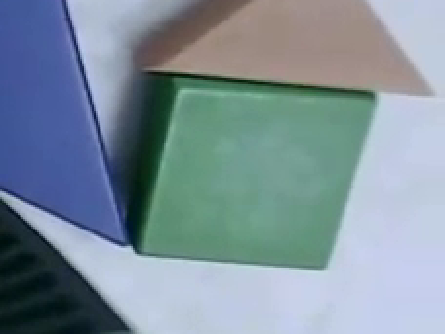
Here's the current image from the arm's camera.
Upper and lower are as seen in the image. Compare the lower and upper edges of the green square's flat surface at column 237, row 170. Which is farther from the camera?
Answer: lower
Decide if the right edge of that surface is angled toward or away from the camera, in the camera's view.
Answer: away
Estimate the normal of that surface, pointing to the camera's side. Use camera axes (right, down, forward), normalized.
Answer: [0.34, 0.47, -0.82]
